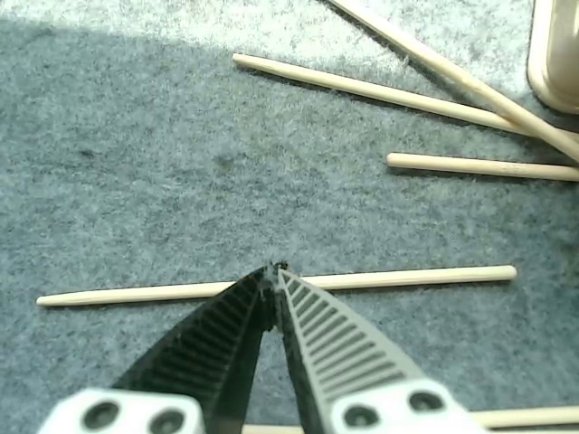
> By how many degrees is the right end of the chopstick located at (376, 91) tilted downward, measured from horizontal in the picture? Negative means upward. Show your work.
Ends: right (534, 129); left (232, 57)
Result: 14
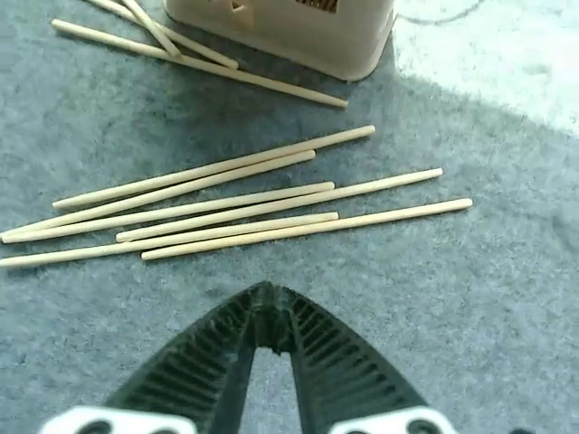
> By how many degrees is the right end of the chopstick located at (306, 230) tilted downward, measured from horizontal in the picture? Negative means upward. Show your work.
Ends: right (472, 203); left (141, 256)
Result: -9
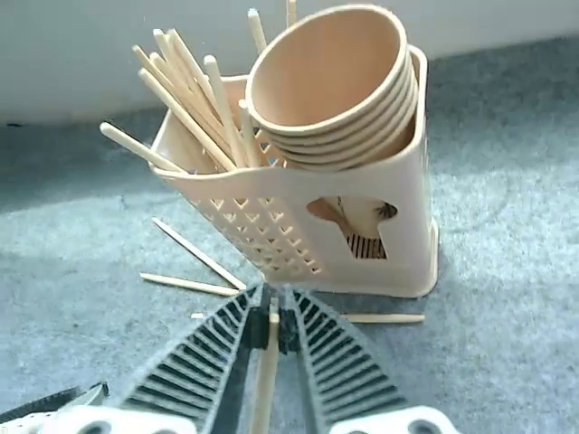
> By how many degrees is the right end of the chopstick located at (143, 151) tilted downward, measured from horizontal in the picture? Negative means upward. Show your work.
Ends: right (184, 175); left (99, 125)
Result: 30
